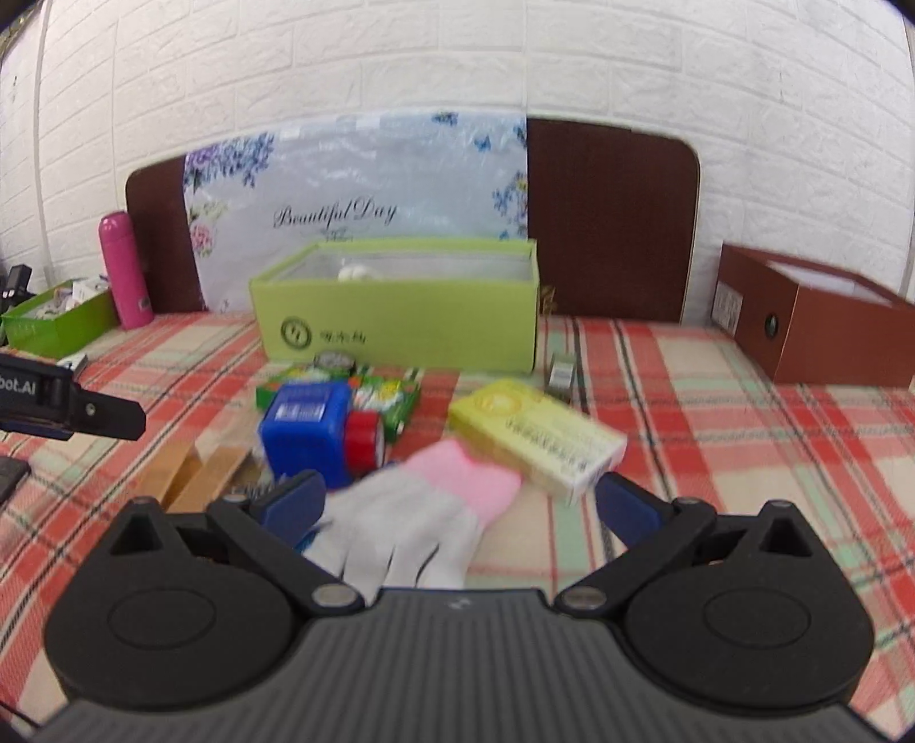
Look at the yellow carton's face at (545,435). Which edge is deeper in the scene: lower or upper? Upper.
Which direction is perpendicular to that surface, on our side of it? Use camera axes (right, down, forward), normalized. x=-0.03, y=-0.86, z=-0.51
